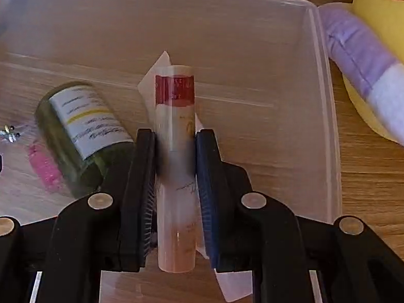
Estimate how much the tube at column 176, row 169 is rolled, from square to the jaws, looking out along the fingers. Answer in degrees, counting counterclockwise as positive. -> 1
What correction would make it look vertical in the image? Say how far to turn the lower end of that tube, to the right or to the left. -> turn it 1° left
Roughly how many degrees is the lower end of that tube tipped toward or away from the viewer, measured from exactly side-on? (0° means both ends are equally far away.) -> 4° toward
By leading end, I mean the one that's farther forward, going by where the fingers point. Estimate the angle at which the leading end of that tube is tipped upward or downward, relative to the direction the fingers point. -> 52° up
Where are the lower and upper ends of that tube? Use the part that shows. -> column 178, row 273 and column 174, row 65
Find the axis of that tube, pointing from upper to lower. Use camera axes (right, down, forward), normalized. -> [0.04, 0.99, -0.11]
